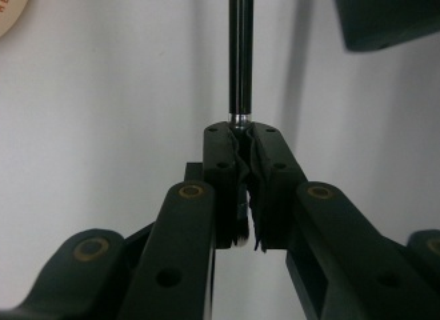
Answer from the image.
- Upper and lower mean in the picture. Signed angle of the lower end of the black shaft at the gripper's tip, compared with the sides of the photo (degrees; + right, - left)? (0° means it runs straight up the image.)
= -1
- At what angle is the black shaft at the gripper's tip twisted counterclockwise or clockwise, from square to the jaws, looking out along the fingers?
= 0 deg.
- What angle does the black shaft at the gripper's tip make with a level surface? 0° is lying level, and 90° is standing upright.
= 4 deg.
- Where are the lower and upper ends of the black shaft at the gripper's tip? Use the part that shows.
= [240, 114] and [242, 0]
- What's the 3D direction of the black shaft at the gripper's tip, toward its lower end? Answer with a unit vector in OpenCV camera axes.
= [0.00, 0.96, 0.27]
